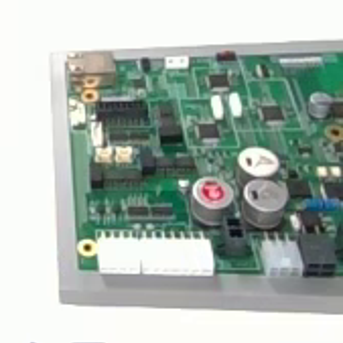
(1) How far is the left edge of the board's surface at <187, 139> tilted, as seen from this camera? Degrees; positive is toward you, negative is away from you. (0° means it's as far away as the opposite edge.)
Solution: 7
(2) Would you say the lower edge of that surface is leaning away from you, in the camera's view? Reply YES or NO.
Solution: NO
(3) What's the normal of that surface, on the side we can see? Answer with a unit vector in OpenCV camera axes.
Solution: (0.08, -0.62, -0.78)
